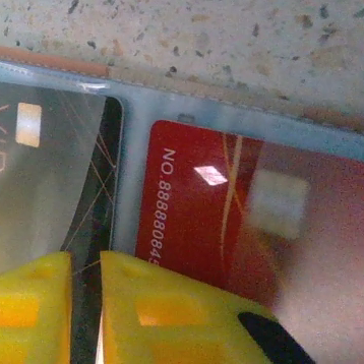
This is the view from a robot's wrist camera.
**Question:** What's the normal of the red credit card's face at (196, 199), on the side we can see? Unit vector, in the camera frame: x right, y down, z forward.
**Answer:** [-0.32, 0.15, -0.94]

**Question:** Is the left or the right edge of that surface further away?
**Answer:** left

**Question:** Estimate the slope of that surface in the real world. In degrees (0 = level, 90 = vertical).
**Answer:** 6 degrees

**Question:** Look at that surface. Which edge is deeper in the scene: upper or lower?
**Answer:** lower

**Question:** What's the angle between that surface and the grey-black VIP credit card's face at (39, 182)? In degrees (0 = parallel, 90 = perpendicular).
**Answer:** 5 degrees

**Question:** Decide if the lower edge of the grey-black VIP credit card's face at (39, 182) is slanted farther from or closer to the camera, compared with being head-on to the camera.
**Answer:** farther

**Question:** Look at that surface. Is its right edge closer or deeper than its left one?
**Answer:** closer

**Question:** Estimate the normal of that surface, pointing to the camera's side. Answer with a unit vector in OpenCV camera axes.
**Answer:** [-0.40, 0.17, -0.90]

